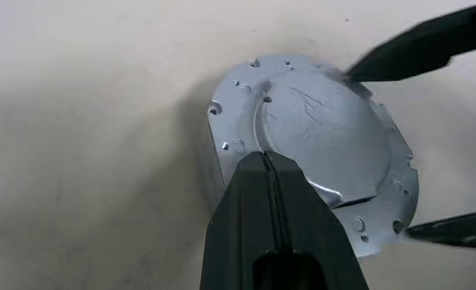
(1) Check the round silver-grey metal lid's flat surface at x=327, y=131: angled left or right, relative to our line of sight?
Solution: Right
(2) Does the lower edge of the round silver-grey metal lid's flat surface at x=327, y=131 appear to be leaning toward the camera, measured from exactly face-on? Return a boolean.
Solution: True
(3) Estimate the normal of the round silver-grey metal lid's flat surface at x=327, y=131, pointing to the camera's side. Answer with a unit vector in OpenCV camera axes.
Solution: x=0.23, y=-0.50, z=-0.83
